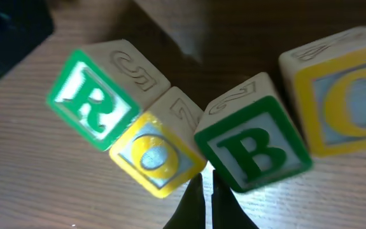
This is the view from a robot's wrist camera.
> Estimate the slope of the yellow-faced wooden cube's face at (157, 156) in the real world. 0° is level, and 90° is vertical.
3°
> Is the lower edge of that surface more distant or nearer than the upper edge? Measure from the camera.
more distant
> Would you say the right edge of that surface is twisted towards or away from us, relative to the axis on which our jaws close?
towards us
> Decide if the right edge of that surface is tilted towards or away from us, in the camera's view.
towards us
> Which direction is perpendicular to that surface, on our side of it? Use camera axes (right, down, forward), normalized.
x=-0.25, y=0.37, z=-0.89
